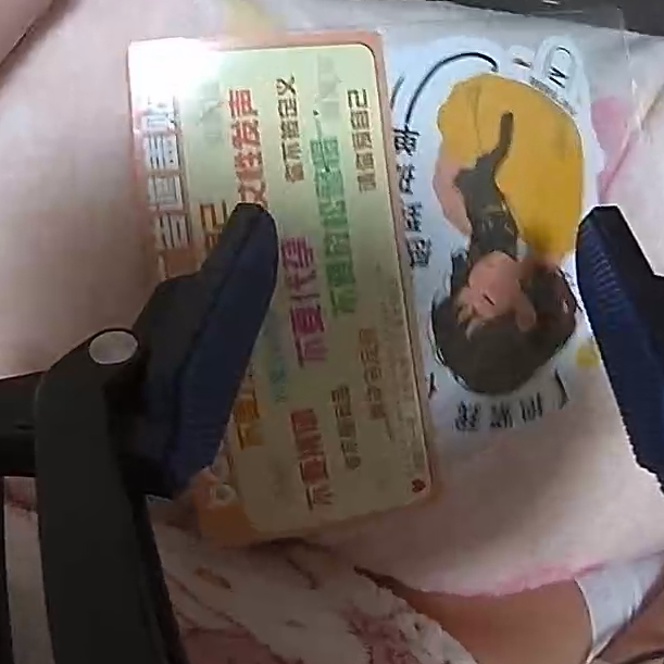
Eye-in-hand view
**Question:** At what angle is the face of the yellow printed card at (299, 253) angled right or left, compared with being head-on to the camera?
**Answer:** 11° right

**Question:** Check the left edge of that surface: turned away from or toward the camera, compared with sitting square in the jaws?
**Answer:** toward

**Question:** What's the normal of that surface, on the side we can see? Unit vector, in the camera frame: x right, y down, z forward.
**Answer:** x=0.25, y=0.15, z=-0.96

